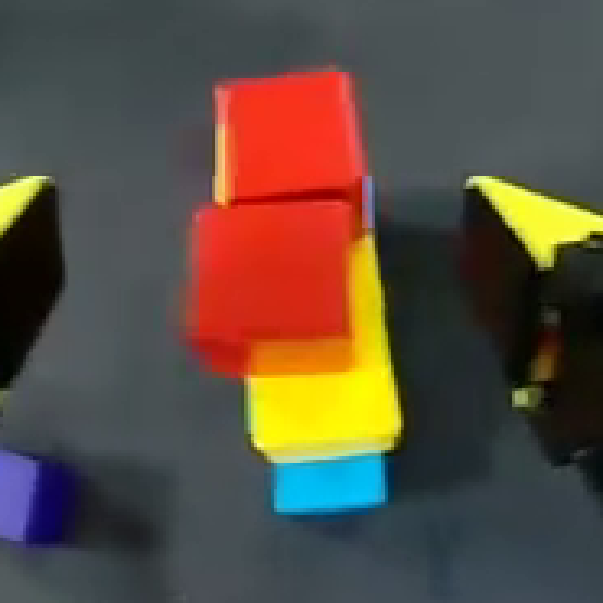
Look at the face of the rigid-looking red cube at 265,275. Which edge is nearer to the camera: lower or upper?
Lower.
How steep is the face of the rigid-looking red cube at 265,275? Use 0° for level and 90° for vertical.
2°.
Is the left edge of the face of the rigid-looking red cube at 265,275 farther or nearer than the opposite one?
Farther.
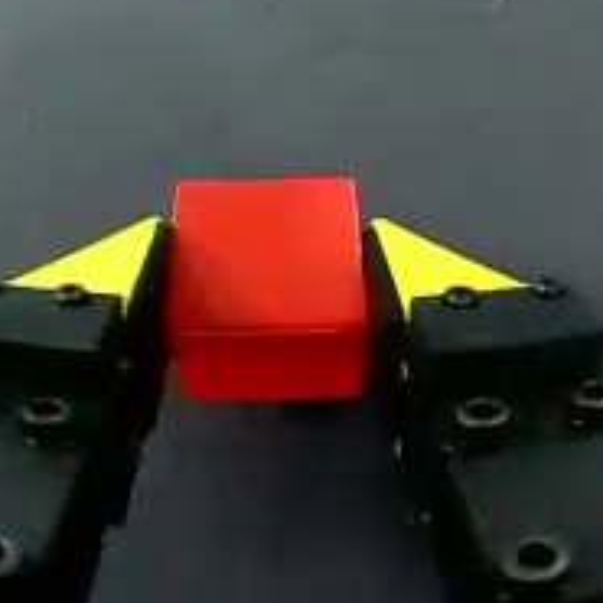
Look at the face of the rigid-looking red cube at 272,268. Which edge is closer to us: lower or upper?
Lower.
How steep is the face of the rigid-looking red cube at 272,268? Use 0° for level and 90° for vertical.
3°.
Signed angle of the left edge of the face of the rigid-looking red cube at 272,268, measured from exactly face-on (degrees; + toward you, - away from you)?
1
